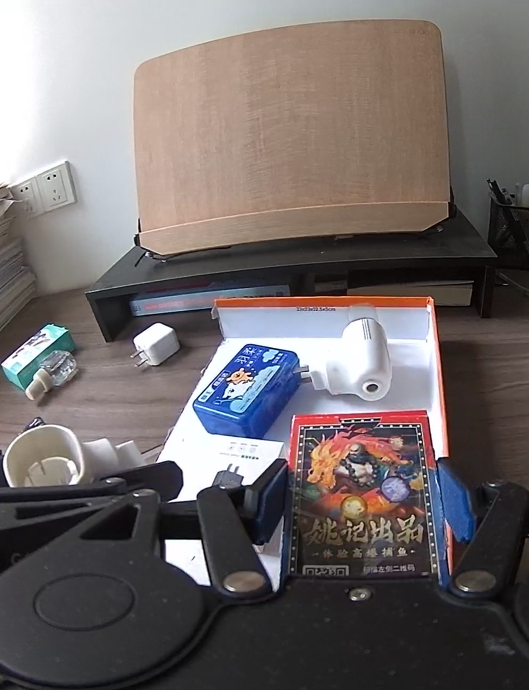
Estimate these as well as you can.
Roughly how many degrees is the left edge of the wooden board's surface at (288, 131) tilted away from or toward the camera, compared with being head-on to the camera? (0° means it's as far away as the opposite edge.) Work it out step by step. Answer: Normal (right, down, forward): (-0.23, 0.36, -0.91)
Result: 11 degrees away from the camera
